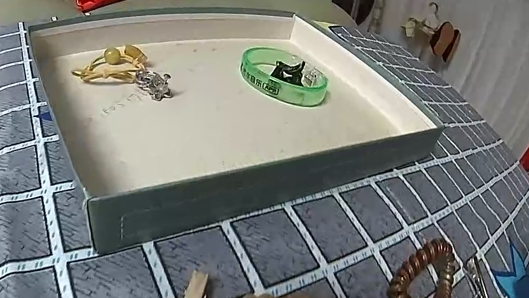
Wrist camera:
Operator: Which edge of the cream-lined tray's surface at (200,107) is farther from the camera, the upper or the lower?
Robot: upper
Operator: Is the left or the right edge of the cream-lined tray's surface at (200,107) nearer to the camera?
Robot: left
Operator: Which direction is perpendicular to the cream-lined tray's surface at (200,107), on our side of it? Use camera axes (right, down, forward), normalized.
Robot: [0.29, -0.76, -0.58]
